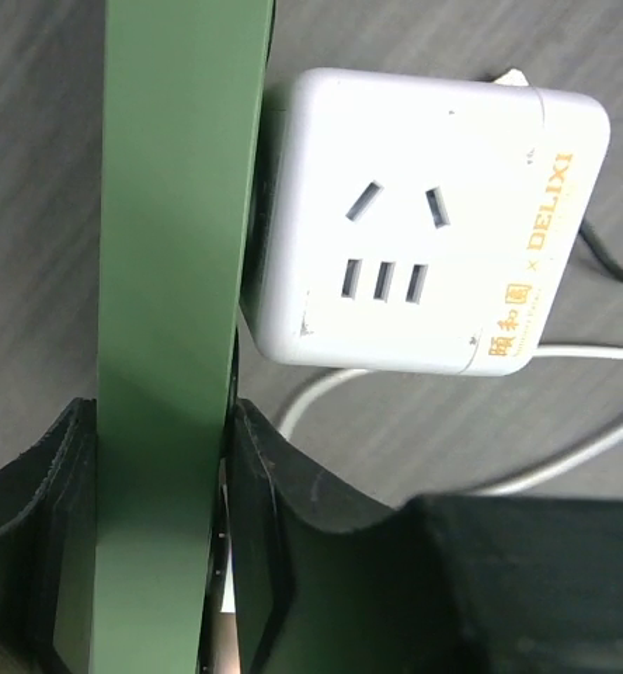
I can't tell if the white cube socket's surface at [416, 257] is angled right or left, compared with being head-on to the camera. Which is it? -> right
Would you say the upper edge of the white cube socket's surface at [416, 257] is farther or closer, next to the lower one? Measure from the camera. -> closer
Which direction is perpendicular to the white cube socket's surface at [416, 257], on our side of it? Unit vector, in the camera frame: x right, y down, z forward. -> [0.22, 0.35, -0.91]
